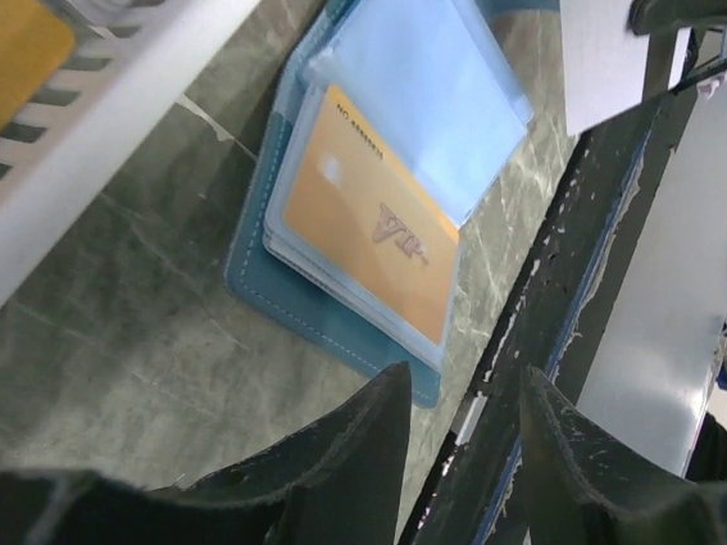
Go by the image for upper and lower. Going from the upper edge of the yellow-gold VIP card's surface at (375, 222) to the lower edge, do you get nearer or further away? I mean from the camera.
nearer
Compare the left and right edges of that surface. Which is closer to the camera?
left
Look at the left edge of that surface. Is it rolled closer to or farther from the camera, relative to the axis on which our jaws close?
closer
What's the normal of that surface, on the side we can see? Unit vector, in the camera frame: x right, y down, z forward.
[0.77, -0.12, -0.62]
